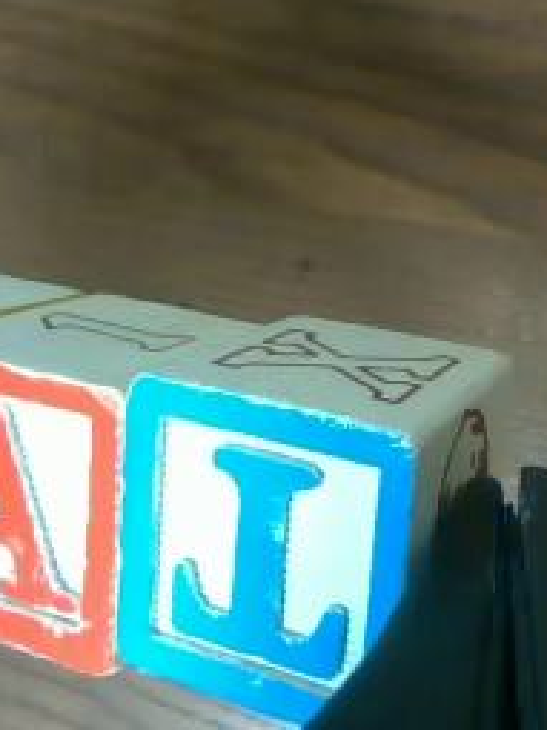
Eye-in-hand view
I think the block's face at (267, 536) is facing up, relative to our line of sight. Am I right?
No
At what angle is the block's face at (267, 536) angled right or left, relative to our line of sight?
30 deg left
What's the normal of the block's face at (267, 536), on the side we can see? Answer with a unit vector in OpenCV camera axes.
[-0.48, 0.17, -0.86]
